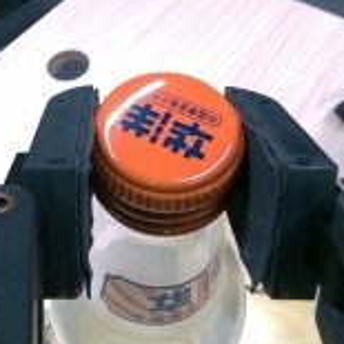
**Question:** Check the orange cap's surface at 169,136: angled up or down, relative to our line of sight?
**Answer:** up

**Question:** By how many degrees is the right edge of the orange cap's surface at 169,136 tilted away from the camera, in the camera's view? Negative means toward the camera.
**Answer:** 5

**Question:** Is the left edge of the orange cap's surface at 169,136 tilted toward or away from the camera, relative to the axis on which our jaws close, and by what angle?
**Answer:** 1° away from the camera

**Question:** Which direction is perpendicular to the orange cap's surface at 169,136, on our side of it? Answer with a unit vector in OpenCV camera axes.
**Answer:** (0.07, -0.57, -0.82)

